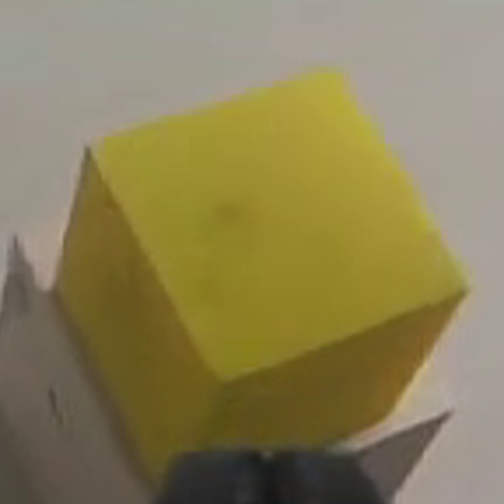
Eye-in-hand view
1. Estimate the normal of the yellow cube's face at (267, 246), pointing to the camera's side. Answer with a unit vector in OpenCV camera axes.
x=0.20, y=-0.53, z=-0.82
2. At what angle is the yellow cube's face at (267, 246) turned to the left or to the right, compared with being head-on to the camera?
14 degrees right
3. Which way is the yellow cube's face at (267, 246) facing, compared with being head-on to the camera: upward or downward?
Up
